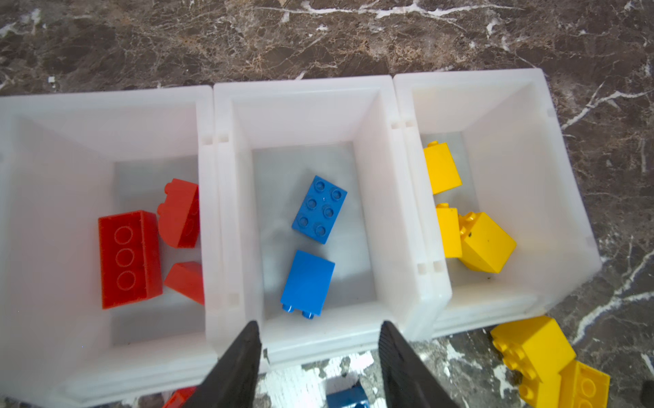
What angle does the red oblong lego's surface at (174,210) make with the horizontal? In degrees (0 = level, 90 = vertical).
2 degrees.
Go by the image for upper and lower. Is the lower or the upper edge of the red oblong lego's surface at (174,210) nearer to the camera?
Lower.
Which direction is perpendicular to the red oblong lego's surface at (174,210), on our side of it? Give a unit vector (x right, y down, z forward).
(0.12, -0.17, -0.98)
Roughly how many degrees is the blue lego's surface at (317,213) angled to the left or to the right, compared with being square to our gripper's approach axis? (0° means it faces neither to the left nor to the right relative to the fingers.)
Right by 5 degrees.
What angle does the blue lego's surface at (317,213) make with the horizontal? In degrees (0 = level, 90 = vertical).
1 degree.
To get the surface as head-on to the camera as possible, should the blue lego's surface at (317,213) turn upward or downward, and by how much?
Turn it down by 8 degrees.
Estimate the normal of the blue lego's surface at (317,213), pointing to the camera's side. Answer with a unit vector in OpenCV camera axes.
(0.12, -0.18, -0.98)
